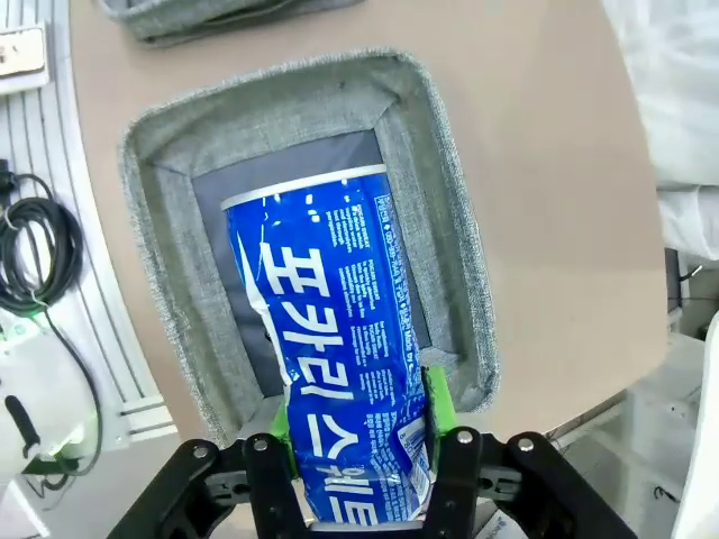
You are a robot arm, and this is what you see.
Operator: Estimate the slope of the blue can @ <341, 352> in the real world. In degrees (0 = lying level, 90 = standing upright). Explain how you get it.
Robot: Ends: upper <307, 177>; lower <379, 526>
Axis, lower to upper (right, down, forward): x=-0.17, y=-0.96, z=-0.23
Up: x=0.16, y=0.12, z=-0.98
Result: 5°
